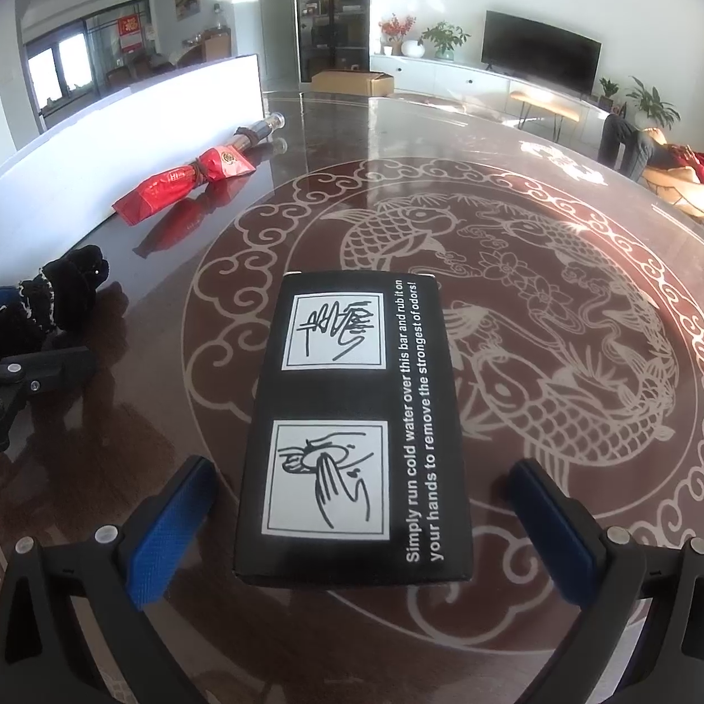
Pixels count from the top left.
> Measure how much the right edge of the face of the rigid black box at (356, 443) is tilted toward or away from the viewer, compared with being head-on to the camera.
1 deg toward
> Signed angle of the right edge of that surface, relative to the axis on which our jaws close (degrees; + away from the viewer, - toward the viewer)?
0
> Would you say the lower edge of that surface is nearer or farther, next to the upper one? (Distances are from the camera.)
nearer
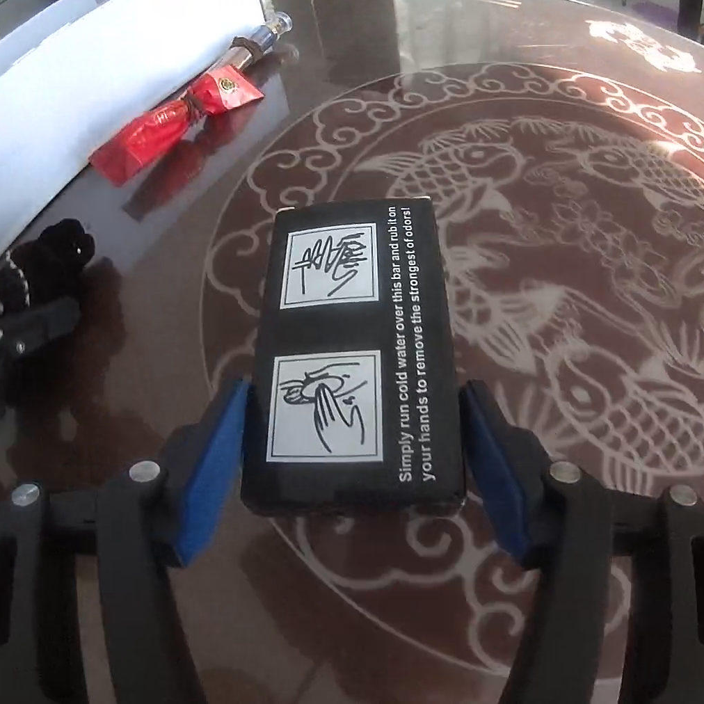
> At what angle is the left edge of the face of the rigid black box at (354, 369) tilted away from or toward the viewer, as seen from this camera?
9 deg away
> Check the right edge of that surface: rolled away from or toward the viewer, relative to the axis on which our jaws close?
toward
